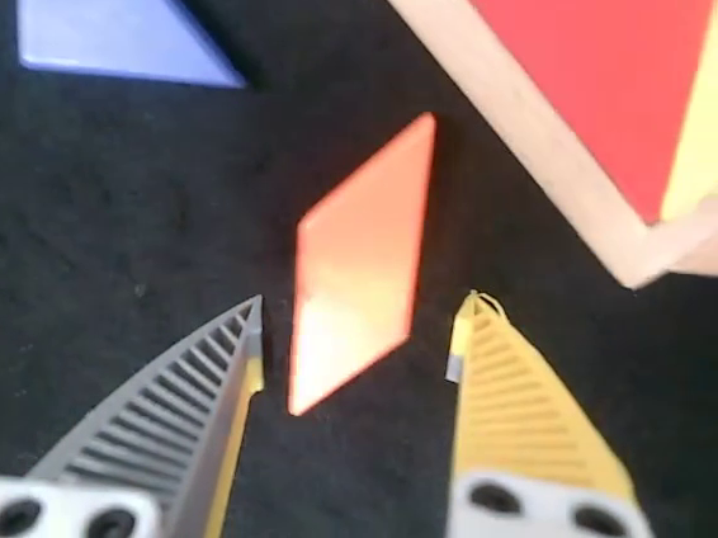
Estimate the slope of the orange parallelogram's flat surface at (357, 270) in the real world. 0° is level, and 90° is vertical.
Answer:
3 degrees
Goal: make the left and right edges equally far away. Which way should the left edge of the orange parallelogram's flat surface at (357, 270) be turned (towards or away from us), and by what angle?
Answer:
turn it 5 degrees towards us
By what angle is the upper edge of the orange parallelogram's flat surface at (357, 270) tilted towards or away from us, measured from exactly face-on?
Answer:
18 degrees towards us
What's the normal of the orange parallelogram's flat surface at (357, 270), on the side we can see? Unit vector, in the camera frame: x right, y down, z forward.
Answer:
(-0.07, 0.31, -0.95)
